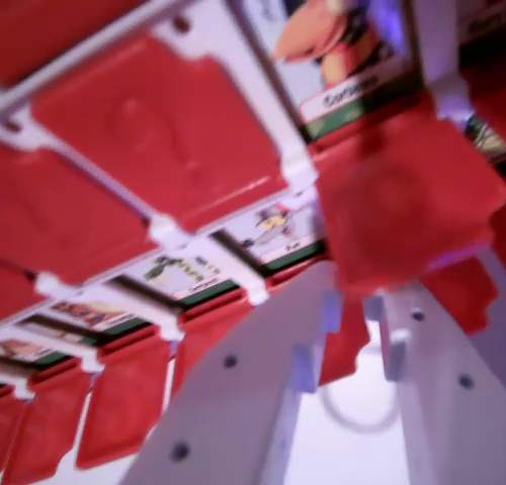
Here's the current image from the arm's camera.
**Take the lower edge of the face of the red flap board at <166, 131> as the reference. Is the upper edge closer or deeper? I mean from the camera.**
Closer

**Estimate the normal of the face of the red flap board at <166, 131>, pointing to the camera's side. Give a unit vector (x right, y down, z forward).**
(0.13, 0.78, -0.62)

